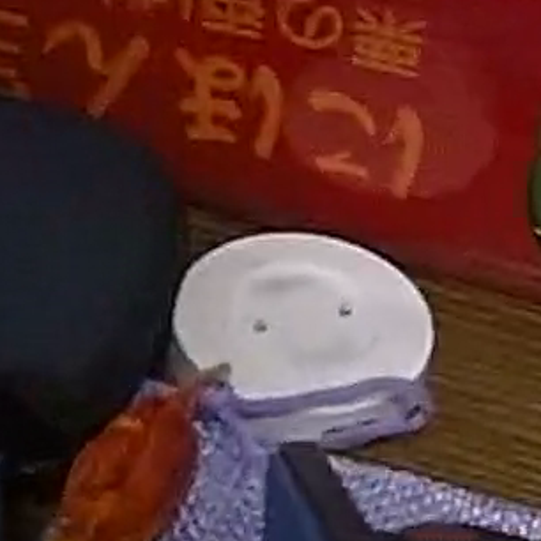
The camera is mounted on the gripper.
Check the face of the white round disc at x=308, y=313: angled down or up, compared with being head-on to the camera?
Up
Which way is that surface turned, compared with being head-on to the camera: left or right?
Right
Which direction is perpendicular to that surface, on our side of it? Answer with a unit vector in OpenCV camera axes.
x=0.17, y=-0.74, z=-0.65
